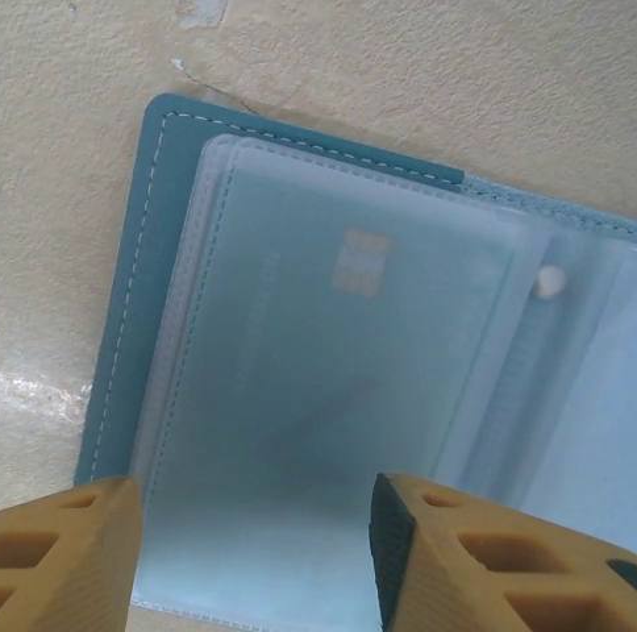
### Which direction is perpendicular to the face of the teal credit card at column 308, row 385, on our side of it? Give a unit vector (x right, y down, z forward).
[0.10, 0.20, -0.97]

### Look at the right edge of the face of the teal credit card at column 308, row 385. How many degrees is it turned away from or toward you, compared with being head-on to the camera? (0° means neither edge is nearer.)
away from me by 5 deg

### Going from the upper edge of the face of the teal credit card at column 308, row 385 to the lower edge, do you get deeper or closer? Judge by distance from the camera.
deeper

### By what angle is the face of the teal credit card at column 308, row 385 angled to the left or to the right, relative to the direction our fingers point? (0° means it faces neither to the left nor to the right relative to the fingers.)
0 deg

